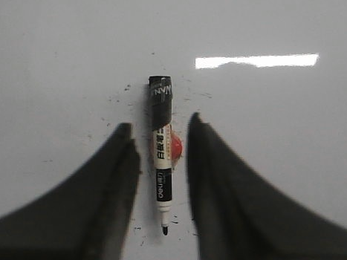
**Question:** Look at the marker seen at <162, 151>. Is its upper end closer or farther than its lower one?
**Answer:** closer

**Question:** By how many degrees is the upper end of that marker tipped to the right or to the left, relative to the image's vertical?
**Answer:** 2 degrees left

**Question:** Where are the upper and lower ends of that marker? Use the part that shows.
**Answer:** <160, 75> and <165, 235>

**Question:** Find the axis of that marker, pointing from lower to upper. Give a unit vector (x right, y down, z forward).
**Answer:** (-0.04, -0.99, -0.15)

